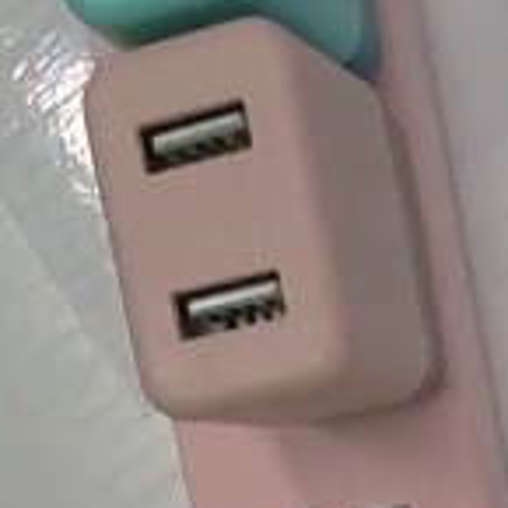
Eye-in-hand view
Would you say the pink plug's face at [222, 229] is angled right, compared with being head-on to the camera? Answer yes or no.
no
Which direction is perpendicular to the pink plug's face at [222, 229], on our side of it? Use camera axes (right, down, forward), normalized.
x=-0.36, y=-0.10, z=-0.93
